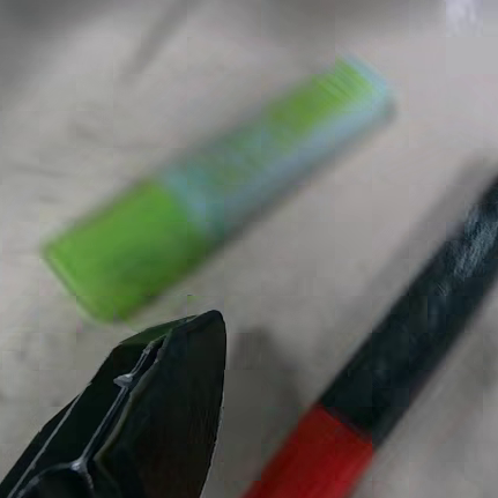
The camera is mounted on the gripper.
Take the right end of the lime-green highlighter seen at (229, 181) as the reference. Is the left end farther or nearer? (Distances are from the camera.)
Nearer.
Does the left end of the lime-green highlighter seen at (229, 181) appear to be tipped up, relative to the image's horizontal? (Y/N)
N
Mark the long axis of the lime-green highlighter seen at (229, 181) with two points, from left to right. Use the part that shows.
(76, 299) and (377, 69)
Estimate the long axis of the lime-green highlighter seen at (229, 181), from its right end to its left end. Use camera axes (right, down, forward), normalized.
(-0.72, 0.63, -0.30)
